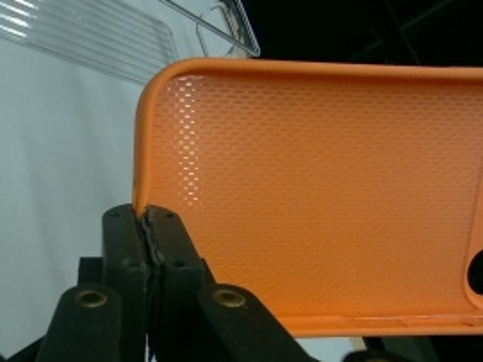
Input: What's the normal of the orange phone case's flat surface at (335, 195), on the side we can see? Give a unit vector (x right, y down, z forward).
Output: [0.37, 0.16, -0.91]
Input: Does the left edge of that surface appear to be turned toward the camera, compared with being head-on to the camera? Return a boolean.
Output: true
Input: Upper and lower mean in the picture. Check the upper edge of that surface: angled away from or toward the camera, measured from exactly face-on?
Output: toward
